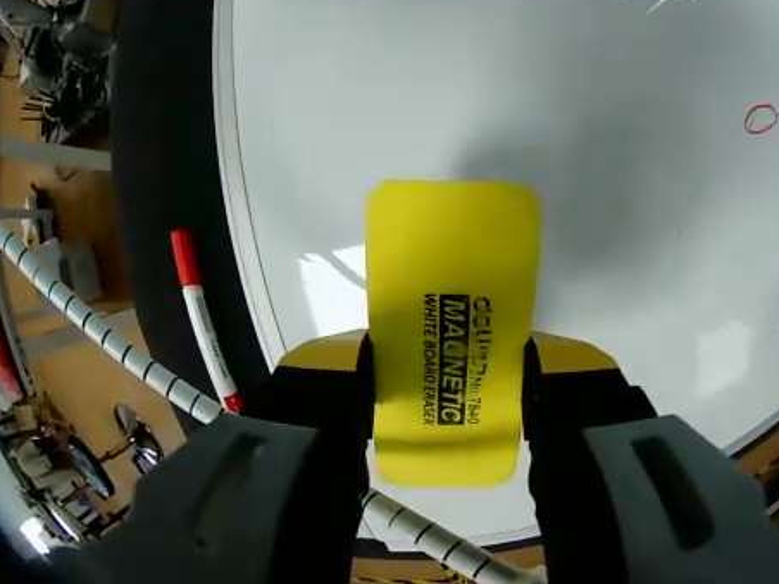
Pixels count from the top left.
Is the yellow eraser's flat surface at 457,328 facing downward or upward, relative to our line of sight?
downward
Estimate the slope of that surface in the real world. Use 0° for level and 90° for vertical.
3 degrees
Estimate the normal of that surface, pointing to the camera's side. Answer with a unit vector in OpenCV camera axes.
[-0.15, 0.24, -0.96]
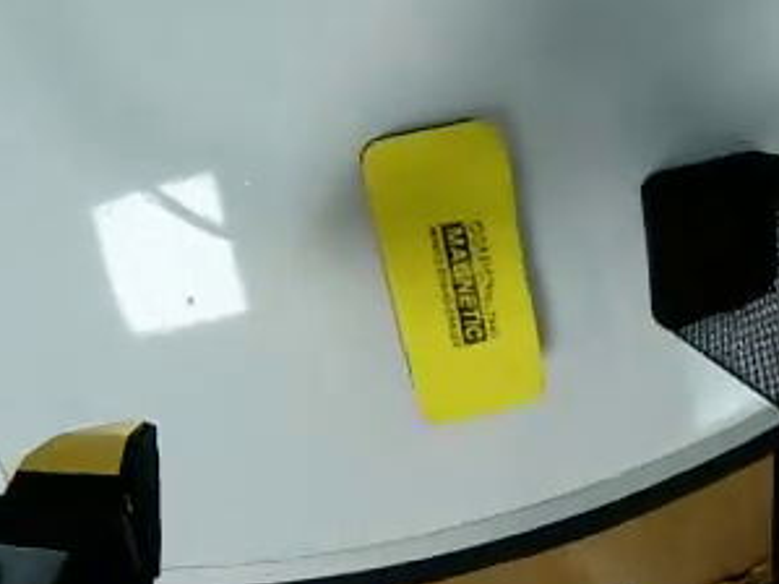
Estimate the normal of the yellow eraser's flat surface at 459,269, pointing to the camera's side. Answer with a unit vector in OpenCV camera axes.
[0.03, 0.31, -0.95]
